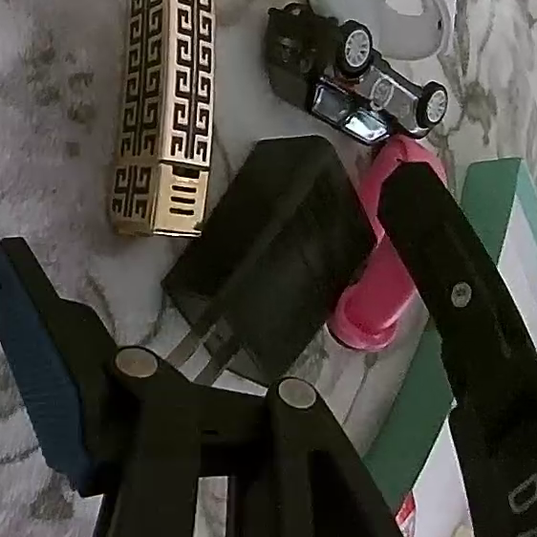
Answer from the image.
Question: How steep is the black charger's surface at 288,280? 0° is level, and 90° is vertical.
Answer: 5°

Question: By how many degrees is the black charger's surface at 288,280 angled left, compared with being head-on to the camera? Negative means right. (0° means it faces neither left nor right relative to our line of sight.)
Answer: -43

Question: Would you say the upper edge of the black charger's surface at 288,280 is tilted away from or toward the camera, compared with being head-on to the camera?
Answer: Toward the camera

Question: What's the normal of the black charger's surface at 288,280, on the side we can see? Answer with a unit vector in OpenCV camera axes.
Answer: (0.65, 0.18, -0.74)

